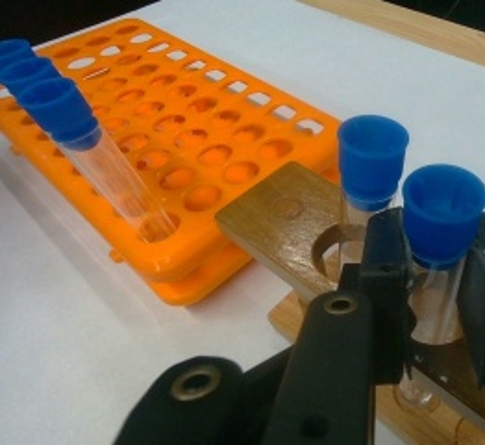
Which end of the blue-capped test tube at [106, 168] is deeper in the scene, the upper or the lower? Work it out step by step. Ends: lower [164, 237]; upper [35, 83]
Axis, upper to lower (right, down, forward): [0.30, 0.60, 0.74]
Result: lower
